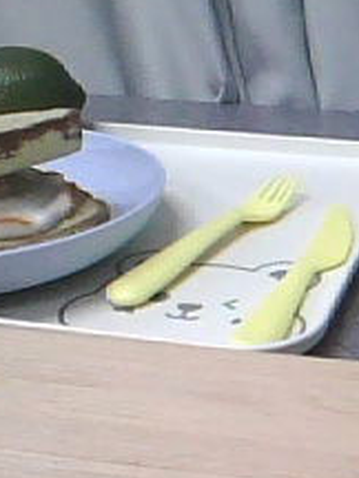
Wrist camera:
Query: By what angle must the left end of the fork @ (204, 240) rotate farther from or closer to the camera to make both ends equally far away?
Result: Turn it farther from the camera by 49 degrees.
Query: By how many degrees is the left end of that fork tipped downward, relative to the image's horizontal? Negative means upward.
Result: 32
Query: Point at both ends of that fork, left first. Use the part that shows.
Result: (109, 300) and (297, 181)
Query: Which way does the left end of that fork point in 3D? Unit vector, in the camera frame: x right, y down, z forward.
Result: [-0.57, 0.36, -0.74]
